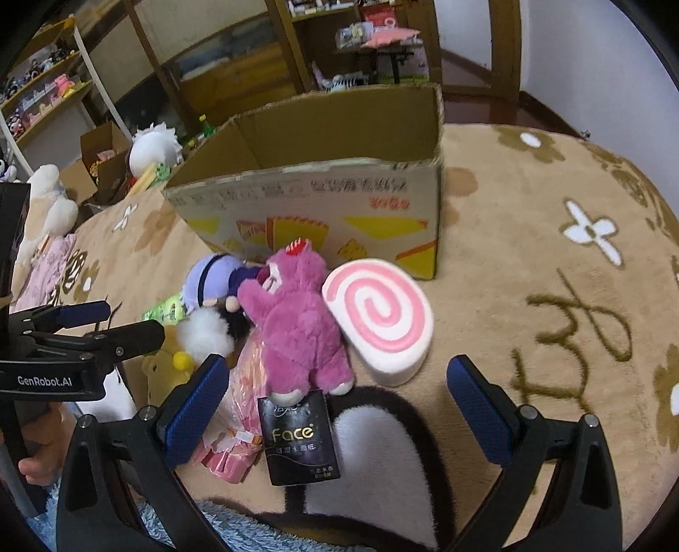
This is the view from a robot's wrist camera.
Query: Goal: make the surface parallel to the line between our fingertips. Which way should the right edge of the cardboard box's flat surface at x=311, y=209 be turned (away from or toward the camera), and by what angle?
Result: Turn it 15° away from the camera
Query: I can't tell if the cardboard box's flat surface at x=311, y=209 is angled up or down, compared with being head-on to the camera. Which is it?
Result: Down
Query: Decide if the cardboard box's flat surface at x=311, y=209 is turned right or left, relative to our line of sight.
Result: Left
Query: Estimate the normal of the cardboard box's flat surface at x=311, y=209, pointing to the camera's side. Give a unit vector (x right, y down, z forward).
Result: (-0.26, 0.85, -0.45)
